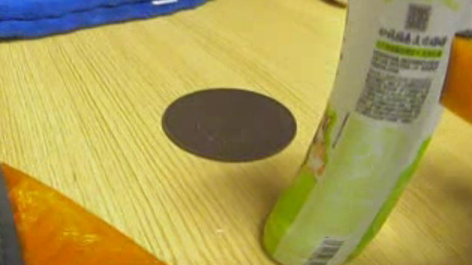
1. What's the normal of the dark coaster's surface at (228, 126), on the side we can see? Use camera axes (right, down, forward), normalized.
(0.14, -0.76, -0.63)
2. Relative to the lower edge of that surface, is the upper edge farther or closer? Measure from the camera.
Farther
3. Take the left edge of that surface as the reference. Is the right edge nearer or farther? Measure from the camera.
Farther
